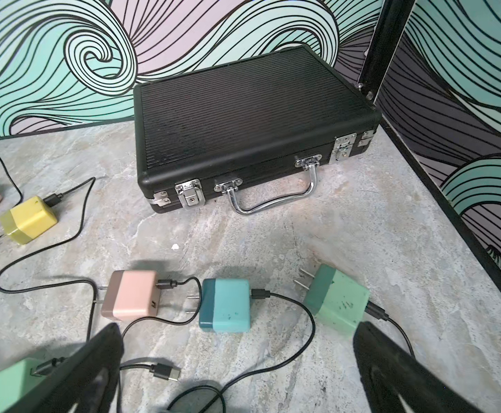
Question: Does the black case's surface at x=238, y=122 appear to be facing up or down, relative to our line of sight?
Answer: Up.

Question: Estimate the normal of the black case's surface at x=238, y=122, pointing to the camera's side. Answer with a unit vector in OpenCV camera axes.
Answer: (-0.01, -0.58, -0.82)

